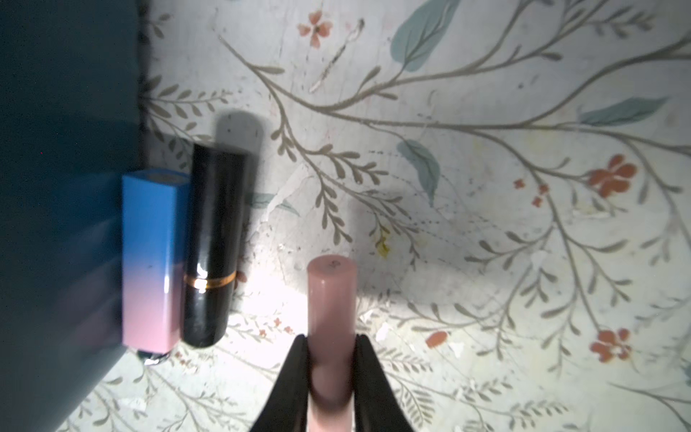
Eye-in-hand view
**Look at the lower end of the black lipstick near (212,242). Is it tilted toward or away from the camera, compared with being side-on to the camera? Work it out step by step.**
Ends: lower (201,348); upper (223,147)
Axis, upper to lower (right, down, forward): (-0.24, 0.94, 0.25)
Result: away from the camera

